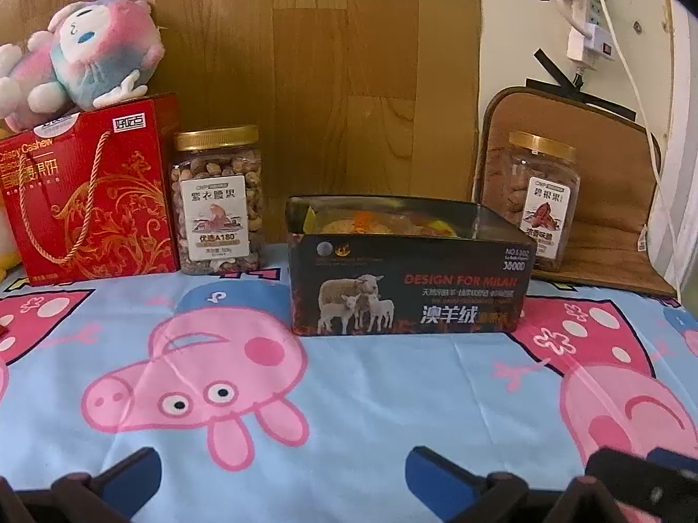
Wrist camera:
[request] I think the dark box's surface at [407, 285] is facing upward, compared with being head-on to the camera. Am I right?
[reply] no
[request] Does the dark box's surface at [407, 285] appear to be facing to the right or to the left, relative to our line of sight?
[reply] right
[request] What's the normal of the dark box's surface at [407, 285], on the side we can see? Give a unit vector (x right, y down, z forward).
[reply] [0.15, 0.38, -0.91]
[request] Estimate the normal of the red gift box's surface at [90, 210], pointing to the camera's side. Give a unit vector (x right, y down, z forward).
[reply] [0.16, 0.44, -0.88]
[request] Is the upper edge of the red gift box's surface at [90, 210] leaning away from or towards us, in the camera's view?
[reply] towards
